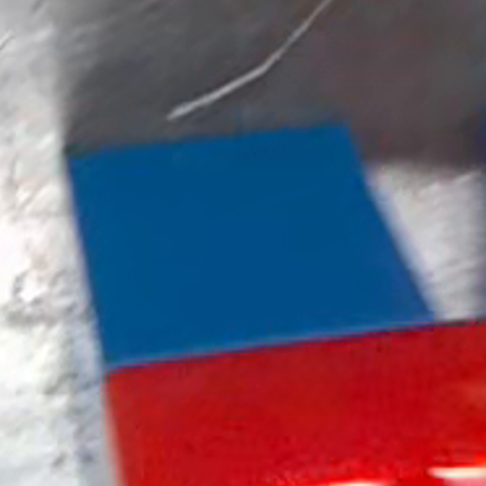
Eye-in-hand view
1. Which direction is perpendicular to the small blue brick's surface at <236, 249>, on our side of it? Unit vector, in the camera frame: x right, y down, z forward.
x=-0.05, y=-0.86, z=-0.51
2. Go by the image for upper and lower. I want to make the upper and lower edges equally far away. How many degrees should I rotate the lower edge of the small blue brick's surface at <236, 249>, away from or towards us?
turn it away from us by 59 degrees
